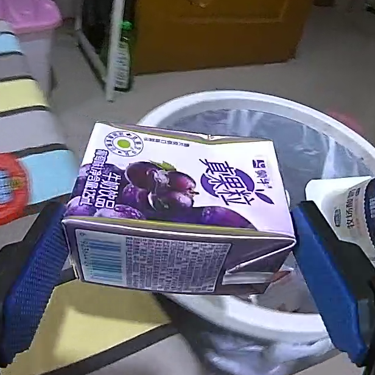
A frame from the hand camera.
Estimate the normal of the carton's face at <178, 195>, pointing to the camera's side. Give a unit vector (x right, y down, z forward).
x=0.13, y=-0.71, z=-0.69
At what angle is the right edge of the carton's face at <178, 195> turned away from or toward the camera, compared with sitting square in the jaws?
Away from the camera by 6°
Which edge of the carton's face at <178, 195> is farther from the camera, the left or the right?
The right edge
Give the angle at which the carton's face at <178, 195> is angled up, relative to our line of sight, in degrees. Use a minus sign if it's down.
44
